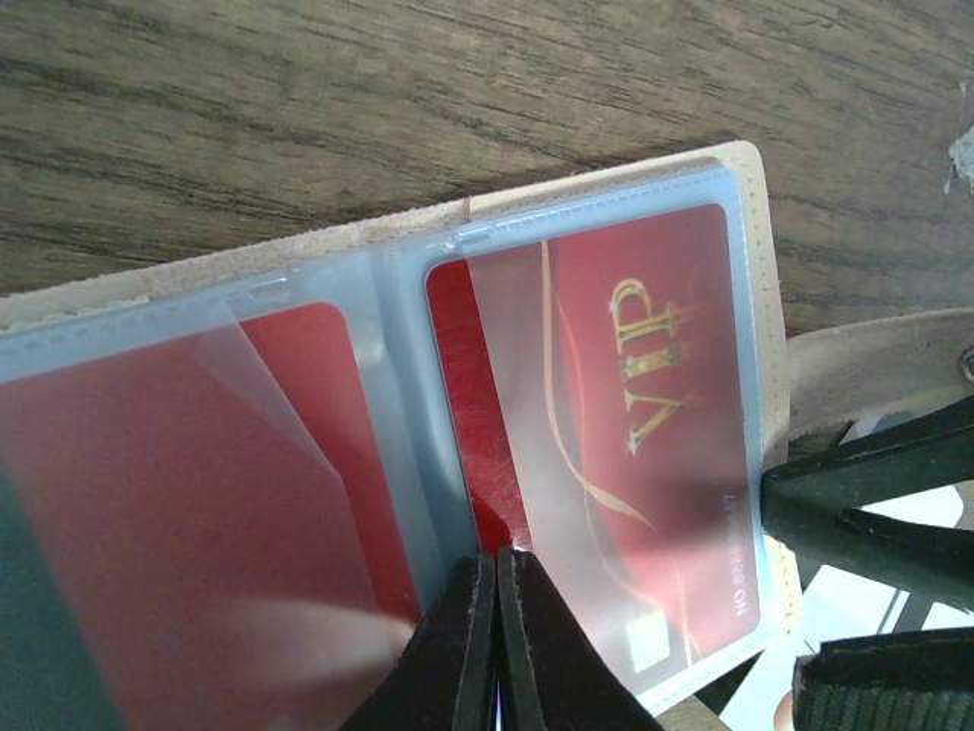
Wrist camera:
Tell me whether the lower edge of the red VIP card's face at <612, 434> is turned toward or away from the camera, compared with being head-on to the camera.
Away.
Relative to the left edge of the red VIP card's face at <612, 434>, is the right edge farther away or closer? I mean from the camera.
Farther away.
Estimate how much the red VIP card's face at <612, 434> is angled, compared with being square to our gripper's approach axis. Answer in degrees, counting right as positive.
25
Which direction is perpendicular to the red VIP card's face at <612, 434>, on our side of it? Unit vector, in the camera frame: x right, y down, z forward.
x=0.40, y=0.15, z=-0.90
